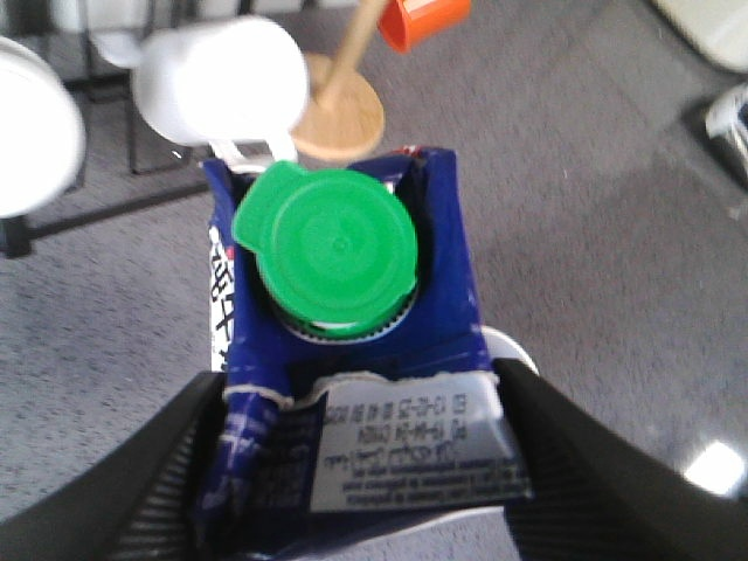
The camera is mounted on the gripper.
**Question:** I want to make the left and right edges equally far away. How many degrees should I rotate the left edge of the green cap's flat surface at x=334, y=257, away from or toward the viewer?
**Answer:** turn it 2° away from the viewer

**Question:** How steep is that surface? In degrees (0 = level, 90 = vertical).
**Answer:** 26°

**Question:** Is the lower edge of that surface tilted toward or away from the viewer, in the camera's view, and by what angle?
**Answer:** 8° toward

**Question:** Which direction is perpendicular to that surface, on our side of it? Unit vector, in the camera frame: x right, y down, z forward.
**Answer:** [0.10, -0.09, -0.99]

